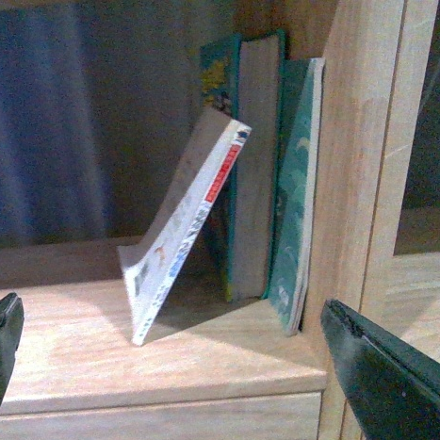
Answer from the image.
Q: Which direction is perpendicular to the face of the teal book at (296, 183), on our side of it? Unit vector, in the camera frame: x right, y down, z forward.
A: x=-0.98, y=0.09, z=-0.20
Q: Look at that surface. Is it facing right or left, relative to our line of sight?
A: left
